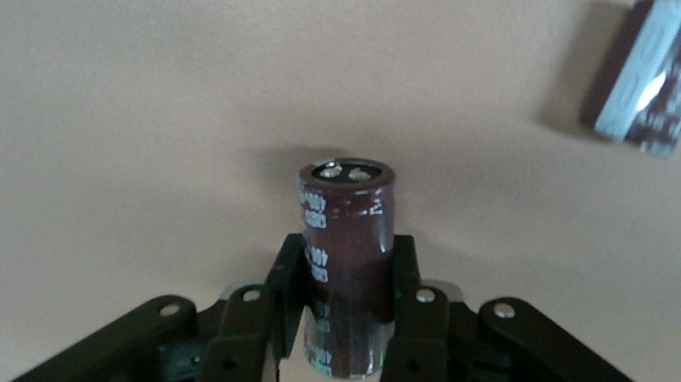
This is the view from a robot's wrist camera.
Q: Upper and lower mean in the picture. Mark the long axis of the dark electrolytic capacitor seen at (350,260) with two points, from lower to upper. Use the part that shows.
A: (355,378) and (346,158)
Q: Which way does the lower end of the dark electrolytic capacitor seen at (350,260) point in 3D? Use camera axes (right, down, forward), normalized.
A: x=0.05, y=0.92, z=0.38
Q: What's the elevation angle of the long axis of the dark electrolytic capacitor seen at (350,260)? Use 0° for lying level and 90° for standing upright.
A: 3°
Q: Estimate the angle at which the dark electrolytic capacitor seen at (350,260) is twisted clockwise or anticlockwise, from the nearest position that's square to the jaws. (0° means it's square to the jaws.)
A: 0°
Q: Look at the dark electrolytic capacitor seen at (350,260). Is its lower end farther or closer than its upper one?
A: Farther
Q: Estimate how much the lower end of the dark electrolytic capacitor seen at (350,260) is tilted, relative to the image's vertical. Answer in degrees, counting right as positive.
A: 2
